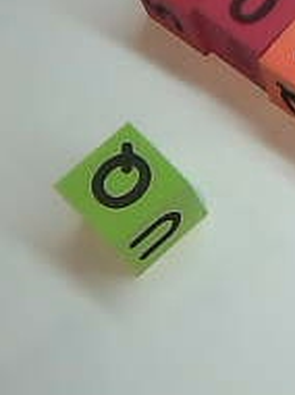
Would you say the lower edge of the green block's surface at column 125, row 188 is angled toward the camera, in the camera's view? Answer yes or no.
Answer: Yes.
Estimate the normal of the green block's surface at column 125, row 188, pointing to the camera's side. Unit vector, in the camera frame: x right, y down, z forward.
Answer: (-0.24, -0.36, -0.90)
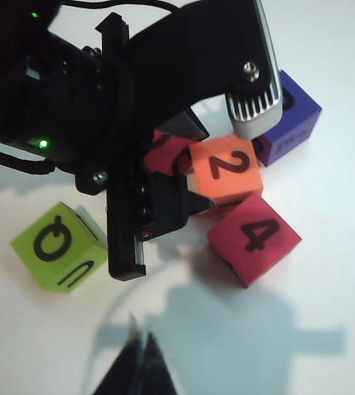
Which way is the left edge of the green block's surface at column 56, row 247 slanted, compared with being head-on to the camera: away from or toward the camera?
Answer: Away.
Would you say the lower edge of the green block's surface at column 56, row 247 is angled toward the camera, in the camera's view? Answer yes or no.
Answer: Yes.
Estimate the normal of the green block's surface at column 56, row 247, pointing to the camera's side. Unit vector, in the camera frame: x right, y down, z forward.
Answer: (-0.11, -0.31, -0.94)
